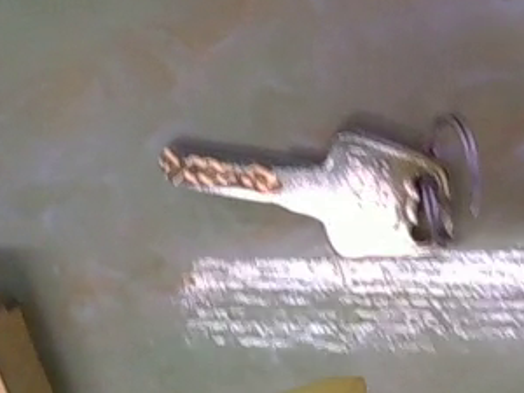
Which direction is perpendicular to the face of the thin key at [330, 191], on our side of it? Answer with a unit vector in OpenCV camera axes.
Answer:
(-0.41, 0.37, -0.83)
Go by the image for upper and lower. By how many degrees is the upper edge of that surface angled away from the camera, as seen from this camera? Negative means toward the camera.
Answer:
-23
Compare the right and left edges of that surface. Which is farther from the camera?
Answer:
the left edge
